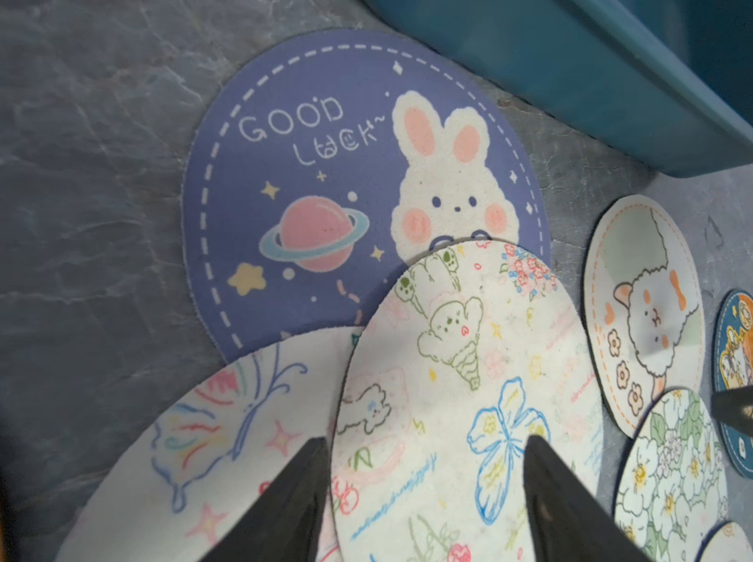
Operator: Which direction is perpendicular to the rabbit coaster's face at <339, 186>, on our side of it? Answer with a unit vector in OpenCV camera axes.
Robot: (0.37, -0.08, -0.92)
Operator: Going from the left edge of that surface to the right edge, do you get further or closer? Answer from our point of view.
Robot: Further
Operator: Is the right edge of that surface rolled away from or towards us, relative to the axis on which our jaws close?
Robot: Away from us
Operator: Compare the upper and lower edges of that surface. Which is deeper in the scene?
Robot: The upper edge
